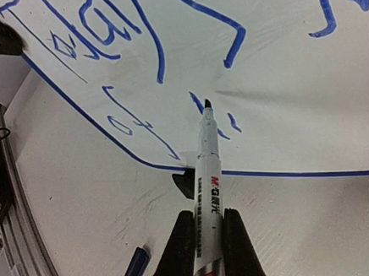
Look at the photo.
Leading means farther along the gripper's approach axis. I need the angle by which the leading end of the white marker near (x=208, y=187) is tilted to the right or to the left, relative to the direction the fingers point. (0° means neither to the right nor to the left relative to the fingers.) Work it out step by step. Ends: upper (x=208, y=100); lower (x=208, y=275)
Axis, lower to upper (right, down, forward): [0.06, -0.74, 0.66]
Fingers: [0.07, -0.63, 0.78]
Result: 0°
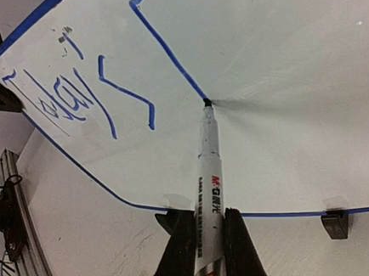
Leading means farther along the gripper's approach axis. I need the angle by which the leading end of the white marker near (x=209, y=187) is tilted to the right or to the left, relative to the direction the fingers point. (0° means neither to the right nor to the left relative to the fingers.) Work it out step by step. Ends: upper (x=208, y=99); lower (x=209, y=275)
Axis, lower to upper (right, down, forward): [0.06, -0.66, 0.75]
Fingers: [0.07, -0.63, 0.77]
Result: 0°
